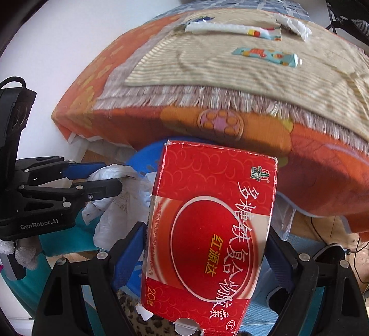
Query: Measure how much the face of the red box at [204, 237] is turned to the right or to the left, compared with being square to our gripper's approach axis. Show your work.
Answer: Normal (right, down, forward): x=-0.22, y=-0.25, z=-0.94
Fingers: x=0.10, y=-0.18, z=0.98
Result: 7 degrees to the left.
